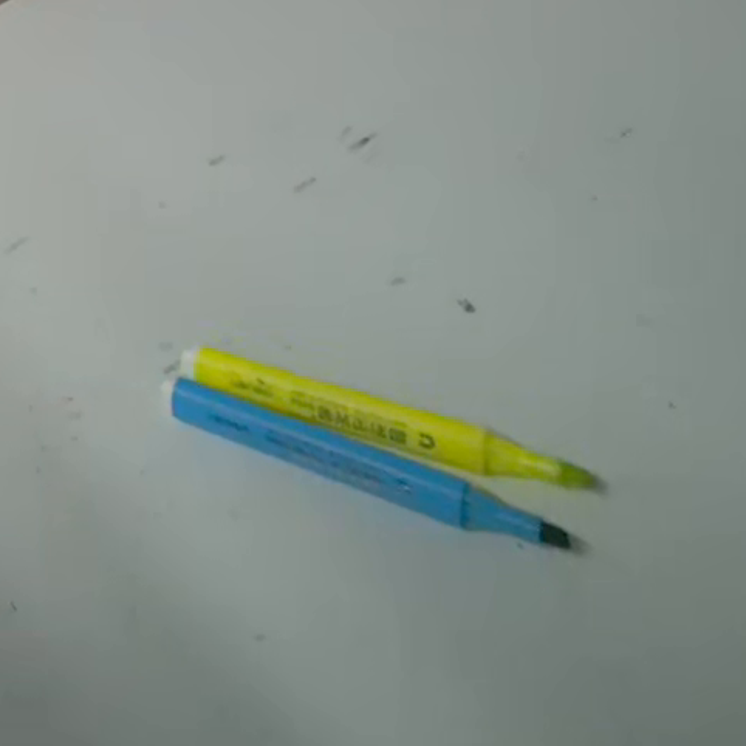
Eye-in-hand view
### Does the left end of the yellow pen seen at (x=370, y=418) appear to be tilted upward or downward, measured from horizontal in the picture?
up

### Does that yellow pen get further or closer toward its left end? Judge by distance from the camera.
further

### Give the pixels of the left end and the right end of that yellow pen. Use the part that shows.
(x=182, y=361) and (x=598, y=487)

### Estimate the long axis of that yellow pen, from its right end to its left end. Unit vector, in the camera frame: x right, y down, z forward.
[-0.97, -0.19, 0.15]

